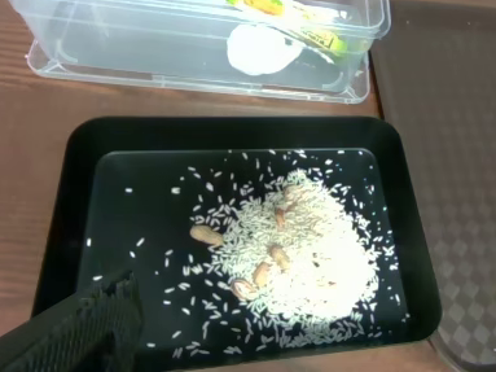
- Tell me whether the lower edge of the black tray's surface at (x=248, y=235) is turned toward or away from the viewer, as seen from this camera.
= toward the viewer
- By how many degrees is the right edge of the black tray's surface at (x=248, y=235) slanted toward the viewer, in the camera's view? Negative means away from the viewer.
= -2
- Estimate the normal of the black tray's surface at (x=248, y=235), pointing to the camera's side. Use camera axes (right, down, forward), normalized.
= x=0.03, y=-0.42, z=-0.91
